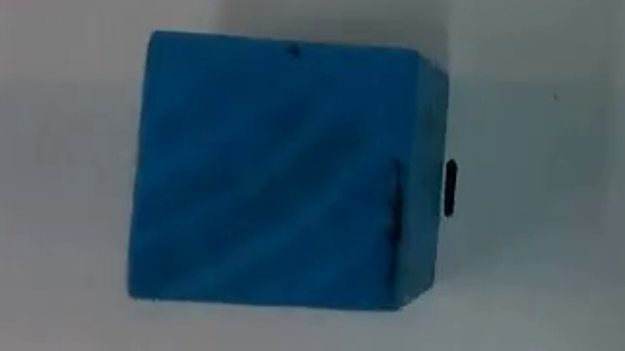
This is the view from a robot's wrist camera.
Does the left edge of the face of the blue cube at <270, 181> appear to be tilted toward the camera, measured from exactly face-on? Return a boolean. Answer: False
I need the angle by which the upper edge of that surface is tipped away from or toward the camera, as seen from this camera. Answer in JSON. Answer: {"direction": "away", "degrees": 1}
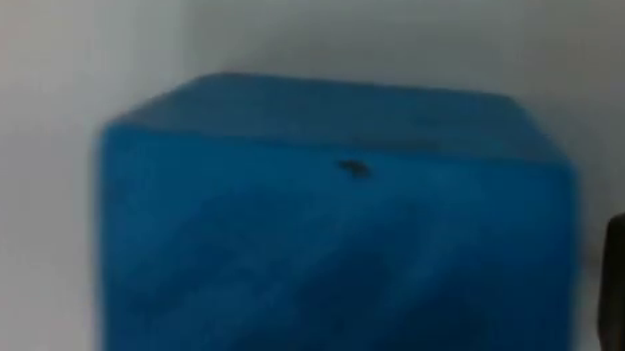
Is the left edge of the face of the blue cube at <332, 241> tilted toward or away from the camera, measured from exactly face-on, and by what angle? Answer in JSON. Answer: {"direction": "away", "degrees": 6}
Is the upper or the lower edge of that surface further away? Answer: The lower edge.
